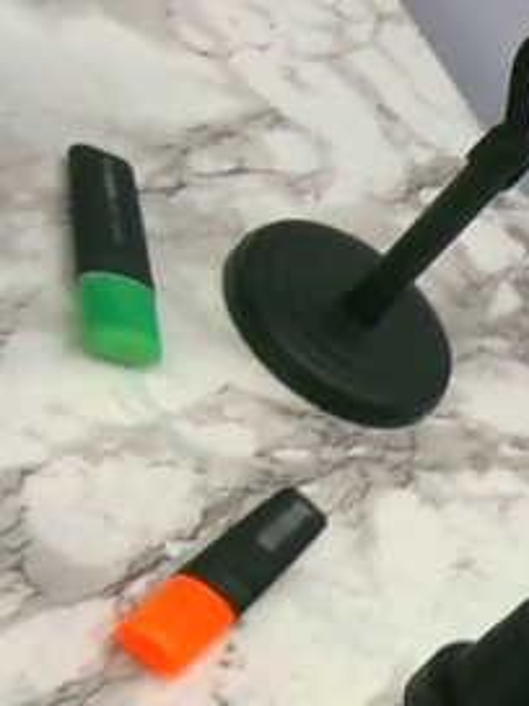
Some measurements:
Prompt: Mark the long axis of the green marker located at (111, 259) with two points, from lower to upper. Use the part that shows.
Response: (124, 364) and (96, 147)

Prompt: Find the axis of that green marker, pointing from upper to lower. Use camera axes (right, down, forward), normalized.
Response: x=0.08, y=0.78, z=-0.62

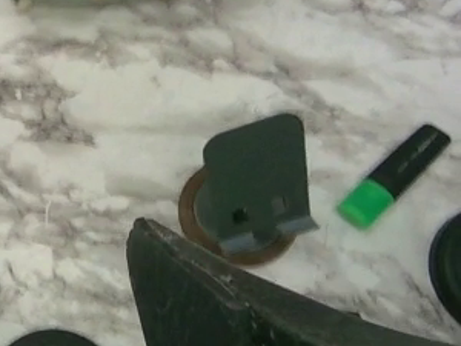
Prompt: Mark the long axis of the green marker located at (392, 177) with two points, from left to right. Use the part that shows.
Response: (348, 220) and (440, 130)

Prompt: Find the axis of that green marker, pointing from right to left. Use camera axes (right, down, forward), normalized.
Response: x=-0.66, y=0.66, z=-0.36

